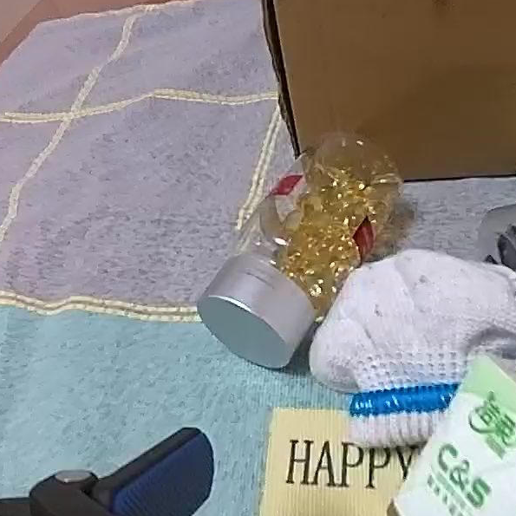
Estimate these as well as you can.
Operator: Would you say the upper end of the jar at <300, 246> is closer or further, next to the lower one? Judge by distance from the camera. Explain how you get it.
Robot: Ends: upper <372, 144>; lower <230, 349>
Axis, lower to upper (right, down, forward): [0.50, -0.68, 0.53]
Result: further
